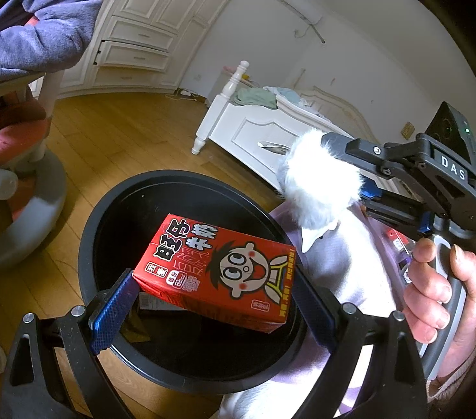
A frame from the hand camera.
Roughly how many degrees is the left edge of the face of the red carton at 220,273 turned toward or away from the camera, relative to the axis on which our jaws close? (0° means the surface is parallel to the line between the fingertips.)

0 degrees

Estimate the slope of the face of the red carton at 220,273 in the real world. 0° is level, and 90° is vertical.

27 degrees

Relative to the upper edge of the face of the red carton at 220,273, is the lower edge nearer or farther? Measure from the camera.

Nearer

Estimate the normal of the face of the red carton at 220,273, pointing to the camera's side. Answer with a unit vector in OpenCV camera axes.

(0.10, -0.67, -0.73)

